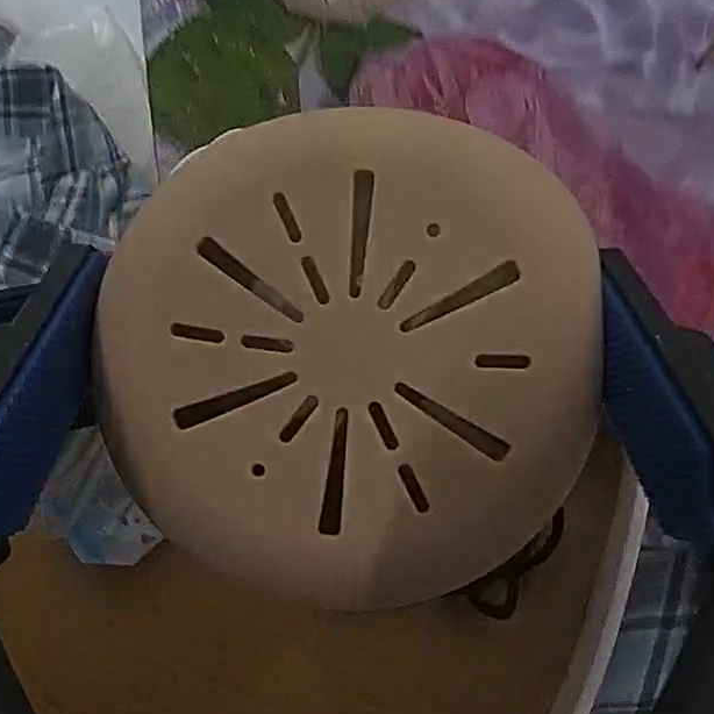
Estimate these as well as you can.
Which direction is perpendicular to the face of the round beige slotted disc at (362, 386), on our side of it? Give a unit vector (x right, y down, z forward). x=-0.09, y=0.00, z=-1.00
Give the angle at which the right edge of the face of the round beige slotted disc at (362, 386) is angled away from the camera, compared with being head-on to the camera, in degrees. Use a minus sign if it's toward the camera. -5
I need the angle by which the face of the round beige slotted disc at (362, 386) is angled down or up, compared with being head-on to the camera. 2° down
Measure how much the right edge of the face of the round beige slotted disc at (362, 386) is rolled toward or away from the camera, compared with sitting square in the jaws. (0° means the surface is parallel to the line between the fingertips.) 7° toward the camera
